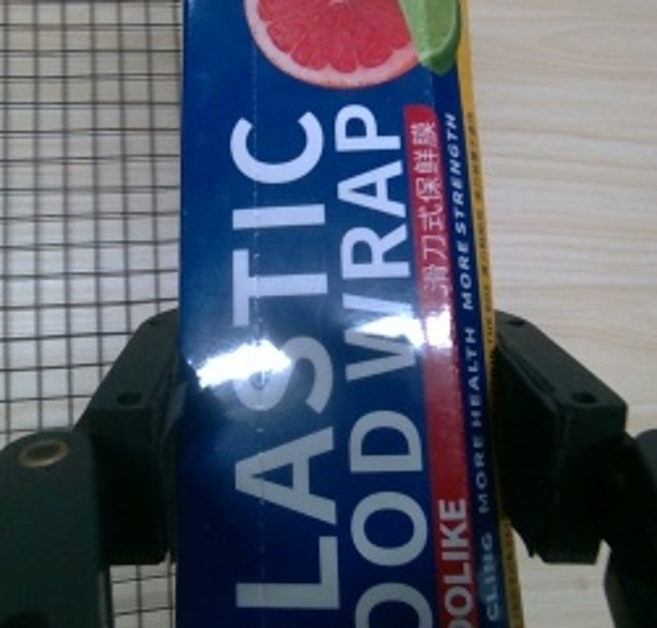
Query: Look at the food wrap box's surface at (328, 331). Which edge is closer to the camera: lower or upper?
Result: The lower edge.
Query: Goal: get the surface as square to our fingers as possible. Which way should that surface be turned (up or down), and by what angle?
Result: Turn it 29° down.
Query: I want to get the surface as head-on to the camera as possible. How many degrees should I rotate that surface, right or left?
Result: Turn it 2° left.
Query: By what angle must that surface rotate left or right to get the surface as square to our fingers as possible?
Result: Turn it 3° right.
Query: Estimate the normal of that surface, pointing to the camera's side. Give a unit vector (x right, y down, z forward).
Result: (0.04, -0.19, -0.98)
